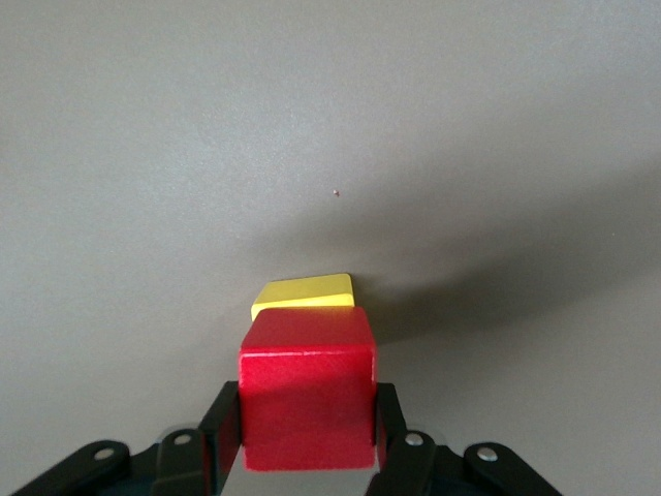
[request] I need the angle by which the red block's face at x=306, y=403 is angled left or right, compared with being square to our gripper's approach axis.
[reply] right by 2 degrees
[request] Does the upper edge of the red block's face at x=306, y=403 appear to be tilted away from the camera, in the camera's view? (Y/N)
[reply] N
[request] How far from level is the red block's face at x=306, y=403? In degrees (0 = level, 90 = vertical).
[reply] 4 degrees
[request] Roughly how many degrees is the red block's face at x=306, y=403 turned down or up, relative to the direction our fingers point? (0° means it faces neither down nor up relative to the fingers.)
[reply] down by 1 degree
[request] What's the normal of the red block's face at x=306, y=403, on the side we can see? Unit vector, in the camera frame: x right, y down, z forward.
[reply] x=0.03, y=0.09, z=-1.00
